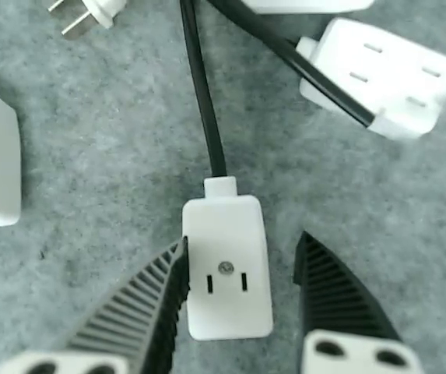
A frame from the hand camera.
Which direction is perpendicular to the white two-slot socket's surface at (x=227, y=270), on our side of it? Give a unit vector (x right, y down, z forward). [-0.06, -0.07, -1.00]
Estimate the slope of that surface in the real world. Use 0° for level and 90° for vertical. 3 degrees
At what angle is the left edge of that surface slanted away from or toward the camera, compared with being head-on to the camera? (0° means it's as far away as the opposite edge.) 3 degrees away from the camera
